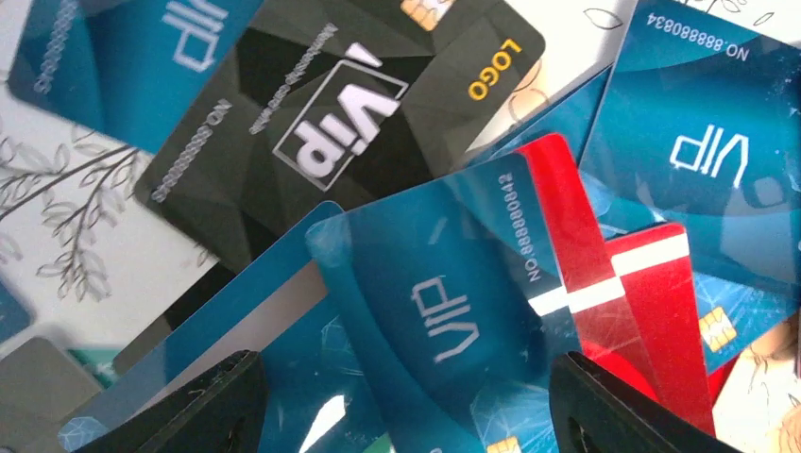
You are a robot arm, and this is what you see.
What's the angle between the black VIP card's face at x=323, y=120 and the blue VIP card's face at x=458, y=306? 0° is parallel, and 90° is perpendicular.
1 degree.
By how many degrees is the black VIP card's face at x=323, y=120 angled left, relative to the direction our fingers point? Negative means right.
-6
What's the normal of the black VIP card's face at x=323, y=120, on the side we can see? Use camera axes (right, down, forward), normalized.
[0.07, 0.13, -0.99]
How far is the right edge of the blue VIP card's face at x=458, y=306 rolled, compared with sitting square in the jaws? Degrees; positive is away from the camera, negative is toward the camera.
6
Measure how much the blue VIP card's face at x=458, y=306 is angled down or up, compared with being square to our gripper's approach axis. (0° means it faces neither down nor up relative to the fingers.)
16 degrees up.
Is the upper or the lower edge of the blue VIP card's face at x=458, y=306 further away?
The lower edge.
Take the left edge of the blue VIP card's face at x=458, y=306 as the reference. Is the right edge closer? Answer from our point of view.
No.
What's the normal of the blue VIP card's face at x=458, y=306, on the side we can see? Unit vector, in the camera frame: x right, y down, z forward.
[0.09, 0.15, -0.98]
